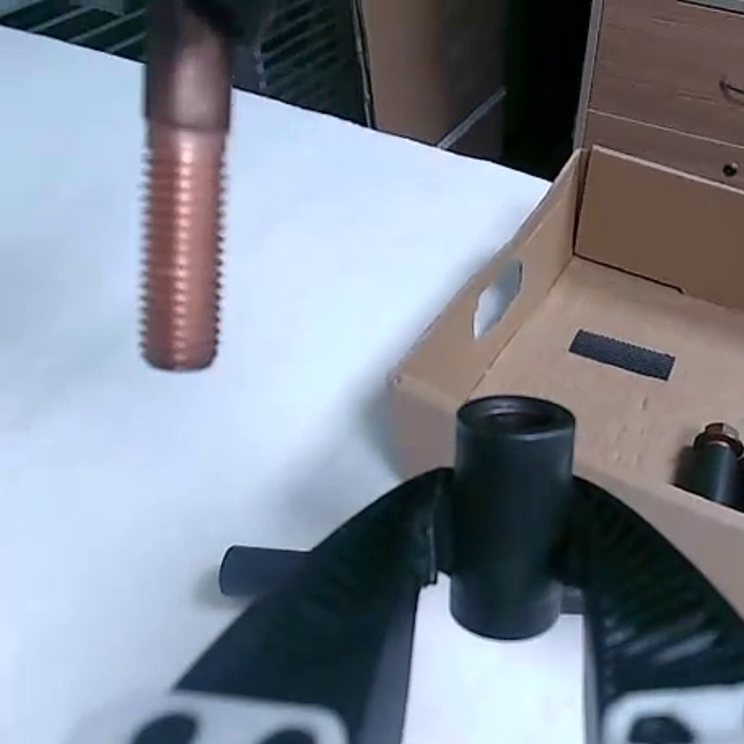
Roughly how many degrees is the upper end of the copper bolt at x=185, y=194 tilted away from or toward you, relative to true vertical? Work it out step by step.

Ends: upper x=192, y=2; lower x=179, y=369
Axis, lower to upper (right, down, forward): [0.09, -0.98, -0.20]
Up: [-0.09, -0.70, -0.71]
Result: 31 deg away

